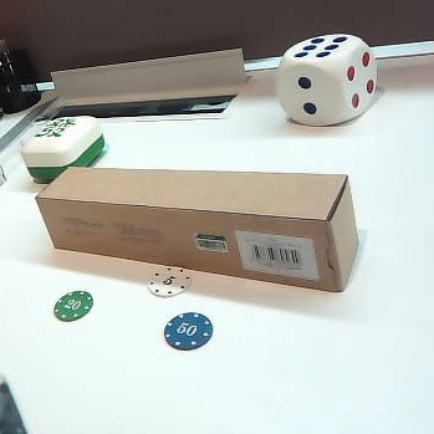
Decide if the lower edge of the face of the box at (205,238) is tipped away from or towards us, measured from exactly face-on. Away.
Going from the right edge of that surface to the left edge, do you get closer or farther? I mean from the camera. Farther.
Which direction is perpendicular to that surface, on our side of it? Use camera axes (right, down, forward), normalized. [-0.39, 0.55, -0.74]
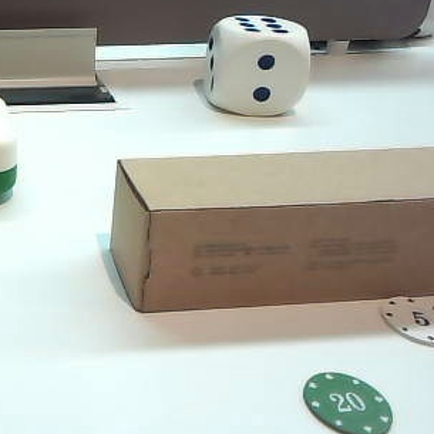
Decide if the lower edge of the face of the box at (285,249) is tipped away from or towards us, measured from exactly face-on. Away.
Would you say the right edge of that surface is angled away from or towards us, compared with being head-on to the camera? Away.
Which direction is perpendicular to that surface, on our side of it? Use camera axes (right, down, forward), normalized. [0.38, 0.48, -0.79]
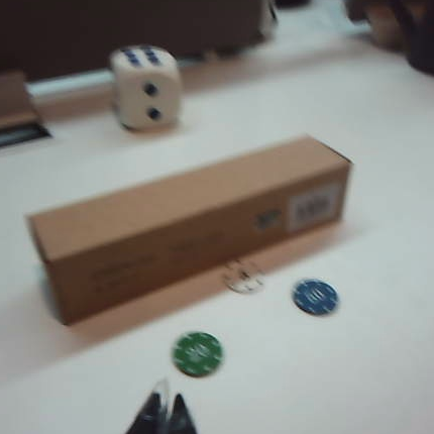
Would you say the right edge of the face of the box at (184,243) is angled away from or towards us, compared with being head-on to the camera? Away.
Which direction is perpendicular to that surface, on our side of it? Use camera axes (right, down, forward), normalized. [0.50, 0.49, -0.72]
